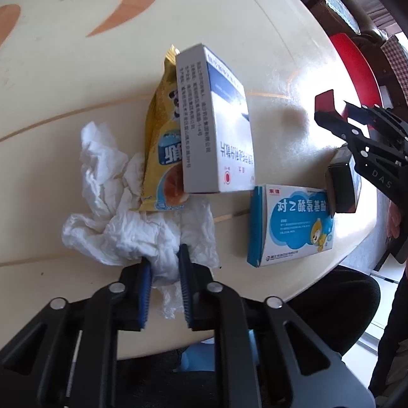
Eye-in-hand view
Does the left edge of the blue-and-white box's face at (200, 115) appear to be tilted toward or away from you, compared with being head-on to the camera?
away
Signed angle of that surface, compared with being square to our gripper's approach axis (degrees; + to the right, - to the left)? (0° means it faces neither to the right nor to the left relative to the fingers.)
-36
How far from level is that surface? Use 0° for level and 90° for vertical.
46 degrees
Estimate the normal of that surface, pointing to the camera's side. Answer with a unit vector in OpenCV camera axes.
(-0.42, 0.17, -0.89)
